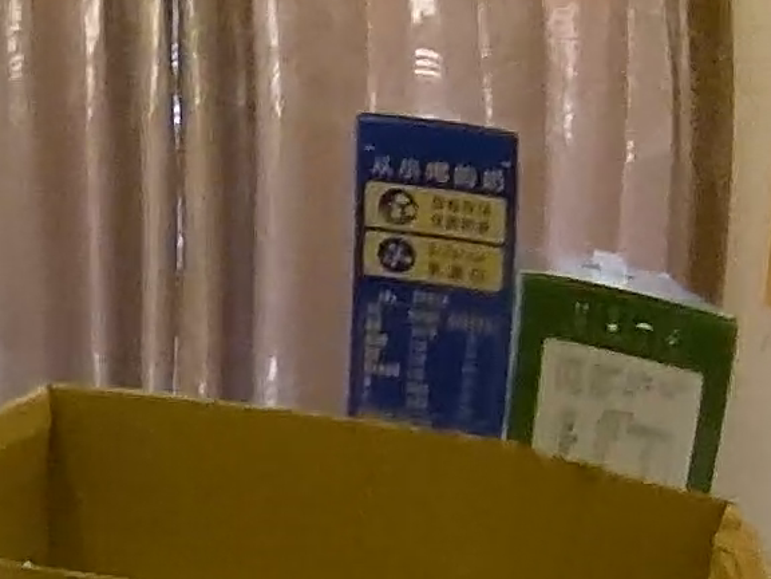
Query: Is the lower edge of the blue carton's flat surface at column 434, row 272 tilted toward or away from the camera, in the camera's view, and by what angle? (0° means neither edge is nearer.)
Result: 4 degrees away
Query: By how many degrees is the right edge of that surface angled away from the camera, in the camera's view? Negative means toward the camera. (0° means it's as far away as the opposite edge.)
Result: -4
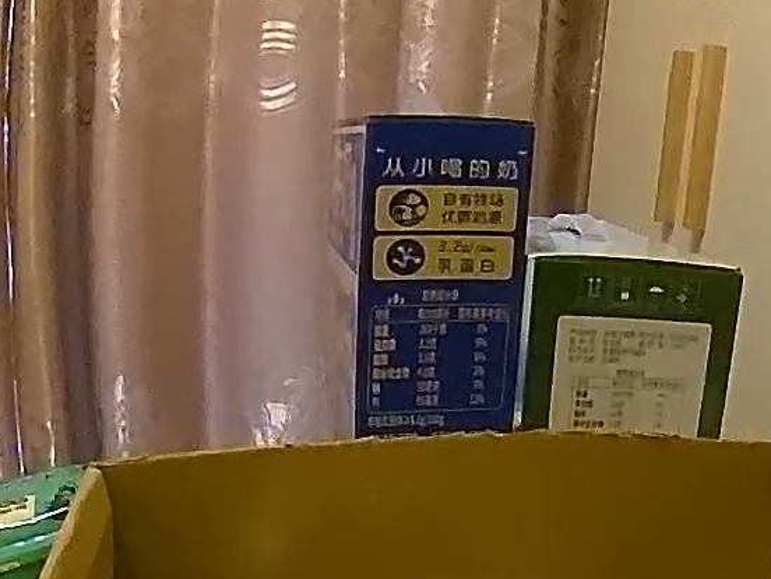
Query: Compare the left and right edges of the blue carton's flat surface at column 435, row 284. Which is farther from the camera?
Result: right
